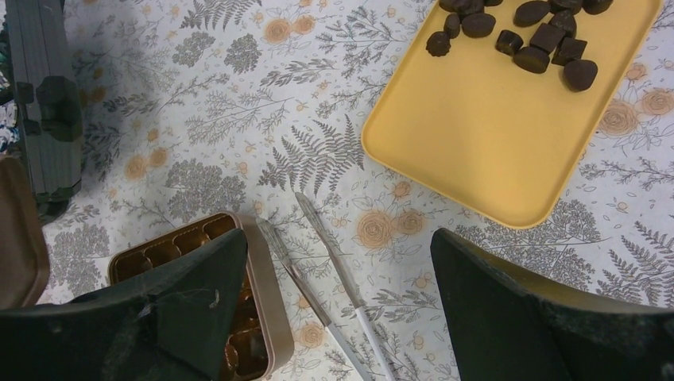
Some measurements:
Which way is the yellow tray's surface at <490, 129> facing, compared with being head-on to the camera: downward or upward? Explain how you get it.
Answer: Normal (right, down, forward): (-0.26, -0.19, -0.94)
Result: up
